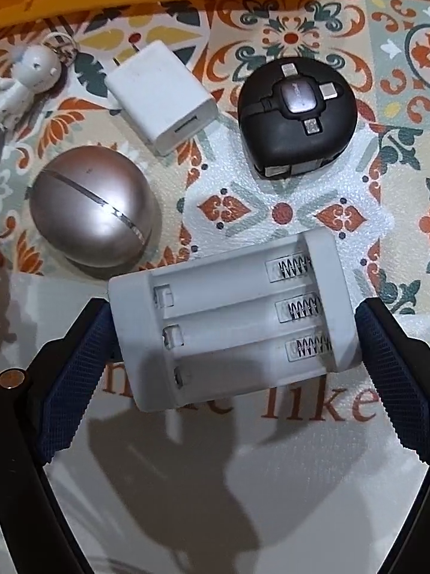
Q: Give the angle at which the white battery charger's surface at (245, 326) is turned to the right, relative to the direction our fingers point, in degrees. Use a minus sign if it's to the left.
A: -3
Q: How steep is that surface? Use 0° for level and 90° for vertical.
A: 2°.
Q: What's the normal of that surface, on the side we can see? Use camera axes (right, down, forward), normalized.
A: x=-0.09, y=-0.01, z=-1.00
